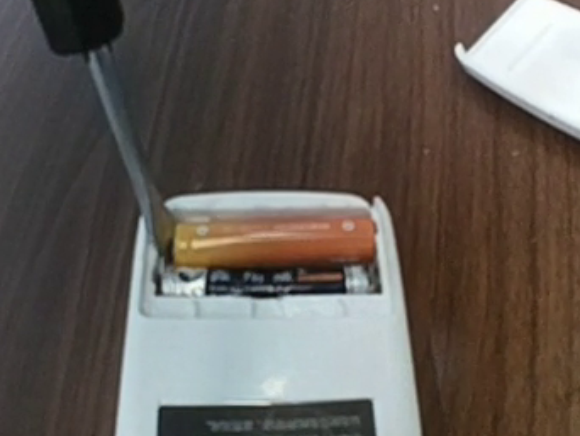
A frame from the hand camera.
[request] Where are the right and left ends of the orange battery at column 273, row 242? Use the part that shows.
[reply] column 374, row 240 and column 173, row 244
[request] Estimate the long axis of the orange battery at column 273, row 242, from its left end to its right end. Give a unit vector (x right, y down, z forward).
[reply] [1.00, -0.02, 0.05]
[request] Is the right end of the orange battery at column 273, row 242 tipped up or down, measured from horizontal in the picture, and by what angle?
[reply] up by 1°
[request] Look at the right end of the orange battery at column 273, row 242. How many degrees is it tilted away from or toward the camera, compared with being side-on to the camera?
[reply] away by 1°
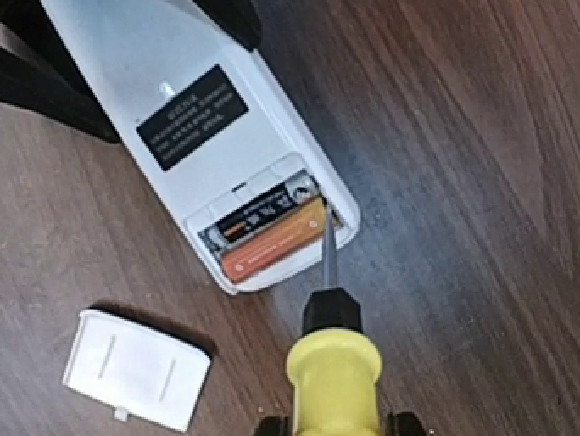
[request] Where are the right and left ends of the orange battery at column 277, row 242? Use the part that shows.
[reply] column 330, row 211 and column 224, row 272
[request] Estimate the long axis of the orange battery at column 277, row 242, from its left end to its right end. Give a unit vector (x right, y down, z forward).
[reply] [0.82, -0.49, -0.30]
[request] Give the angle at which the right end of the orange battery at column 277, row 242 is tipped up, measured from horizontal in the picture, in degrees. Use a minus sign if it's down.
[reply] 30
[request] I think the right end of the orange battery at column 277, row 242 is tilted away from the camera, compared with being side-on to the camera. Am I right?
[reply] no
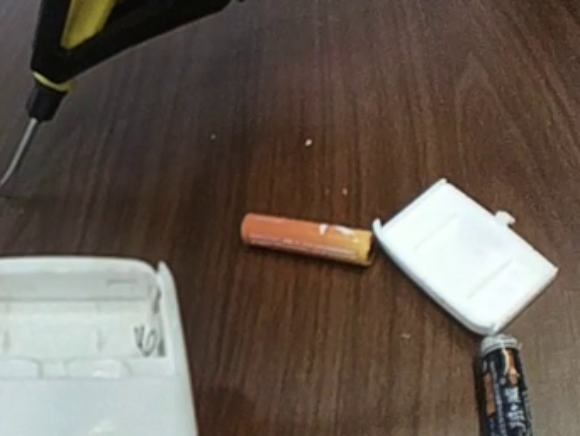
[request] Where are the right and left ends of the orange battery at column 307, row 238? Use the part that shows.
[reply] column 373, row 250 and column 242, row 227
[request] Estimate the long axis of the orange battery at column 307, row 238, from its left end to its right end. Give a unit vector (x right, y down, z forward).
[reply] [0.91, 0.12, -0.40]
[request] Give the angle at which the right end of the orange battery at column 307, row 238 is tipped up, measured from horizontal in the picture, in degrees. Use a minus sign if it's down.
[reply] -10
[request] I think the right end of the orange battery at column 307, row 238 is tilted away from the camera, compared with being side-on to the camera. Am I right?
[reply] no
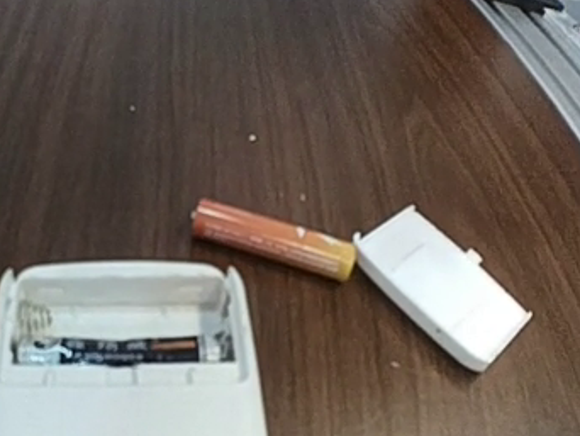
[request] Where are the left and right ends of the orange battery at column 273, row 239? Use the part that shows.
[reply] column 192, row 214 and column 354, row 265
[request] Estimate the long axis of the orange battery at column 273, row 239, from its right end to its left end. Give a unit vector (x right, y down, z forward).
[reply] [-0.96, -0.29, 0.03]
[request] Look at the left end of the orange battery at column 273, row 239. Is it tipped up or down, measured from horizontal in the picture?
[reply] up
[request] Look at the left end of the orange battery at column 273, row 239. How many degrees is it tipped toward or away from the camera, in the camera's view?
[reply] away by 3°
